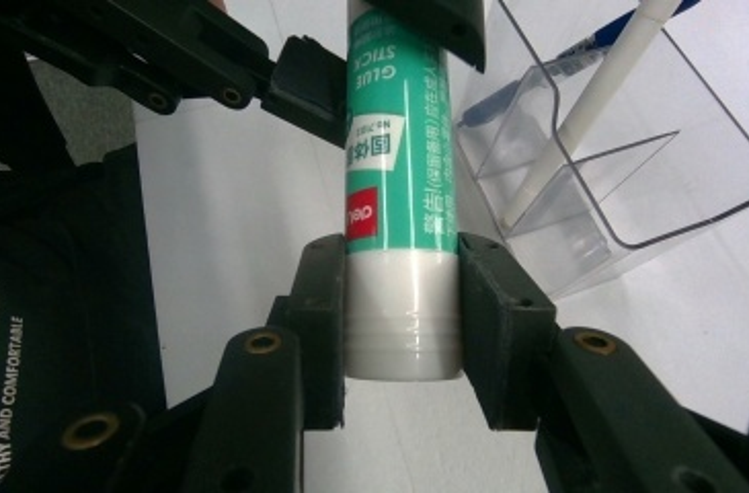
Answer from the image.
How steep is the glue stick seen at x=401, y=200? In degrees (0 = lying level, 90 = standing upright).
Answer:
13°
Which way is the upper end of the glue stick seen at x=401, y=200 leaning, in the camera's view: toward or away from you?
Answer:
away
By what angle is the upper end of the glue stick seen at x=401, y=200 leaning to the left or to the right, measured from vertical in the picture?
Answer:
2° left
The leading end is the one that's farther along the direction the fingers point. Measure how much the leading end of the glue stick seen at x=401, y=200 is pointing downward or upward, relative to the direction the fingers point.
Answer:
64° up
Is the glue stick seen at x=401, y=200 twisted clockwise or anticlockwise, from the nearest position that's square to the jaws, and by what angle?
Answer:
1° anticlockwise
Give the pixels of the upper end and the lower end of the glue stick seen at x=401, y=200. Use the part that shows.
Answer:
x=394, y=6 and x=407, y=381
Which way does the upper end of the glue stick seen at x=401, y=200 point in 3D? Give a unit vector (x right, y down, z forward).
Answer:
(-0.02, -0.99, 0.14)
